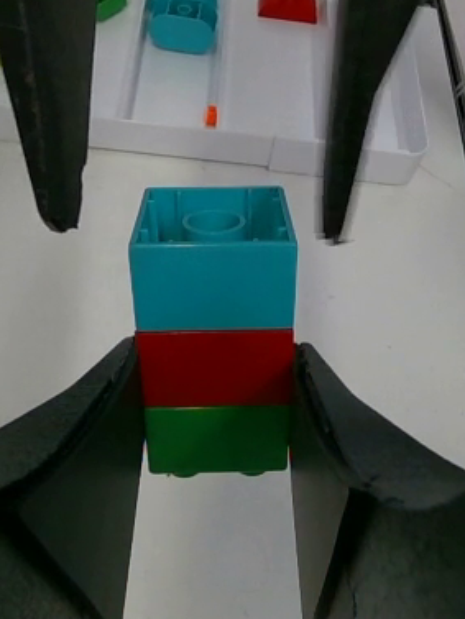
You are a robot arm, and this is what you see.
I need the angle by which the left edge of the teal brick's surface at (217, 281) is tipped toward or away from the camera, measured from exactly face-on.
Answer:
toward by 1 deg
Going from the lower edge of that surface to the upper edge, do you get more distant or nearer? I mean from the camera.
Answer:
nearer
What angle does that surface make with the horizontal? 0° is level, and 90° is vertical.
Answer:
60 deg
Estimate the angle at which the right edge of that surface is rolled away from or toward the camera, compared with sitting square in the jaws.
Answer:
away by 3 deg
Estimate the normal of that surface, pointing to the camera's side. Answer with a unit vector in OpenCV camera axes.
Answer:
x=0.03, y=0.52, z=-0.85
